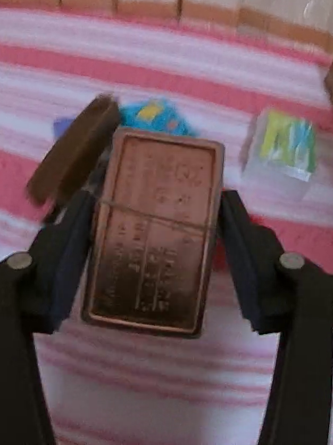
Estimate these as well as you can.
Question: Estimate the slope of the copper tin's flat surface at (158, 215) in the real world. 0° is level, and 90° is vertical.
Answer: 23°

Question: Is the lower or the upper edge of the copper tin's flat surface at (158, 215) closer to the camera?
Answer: lower

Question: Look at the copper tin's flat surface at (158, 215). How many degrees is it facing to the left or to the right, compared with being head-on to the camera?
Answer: right by 3°

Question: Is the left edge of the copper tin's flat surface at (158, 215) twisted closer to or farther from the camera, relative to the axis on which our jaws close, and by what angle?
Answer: closer by 2°

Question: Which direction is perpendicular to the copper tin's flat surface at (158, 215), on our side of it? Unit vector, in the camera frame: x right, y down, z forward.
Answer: (0.07, -0.21, -0.97)

